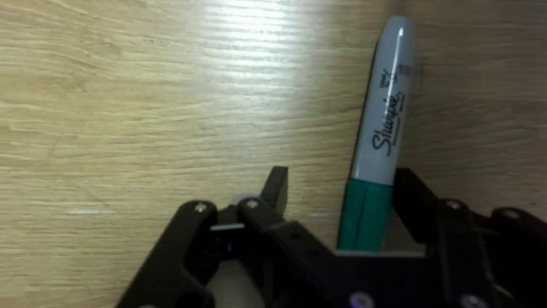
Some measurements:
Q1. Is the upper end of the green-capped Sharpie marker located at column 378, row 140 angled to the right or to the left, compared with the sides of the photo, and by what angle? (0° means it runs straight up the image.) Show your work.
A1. Ends: upper column 399, row 16; lower column 358, row 255
Result: 10° right

